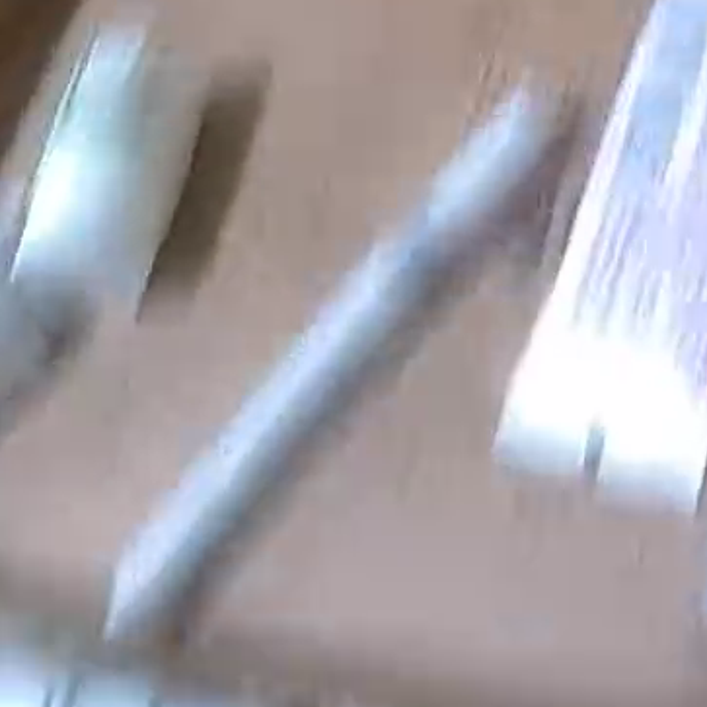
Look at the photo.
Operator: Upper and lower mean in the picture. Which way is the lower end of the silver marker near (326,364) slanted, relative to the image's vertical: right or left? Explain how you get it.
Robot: Ends: lower (107,634); upper (551,99)
Result: Left.
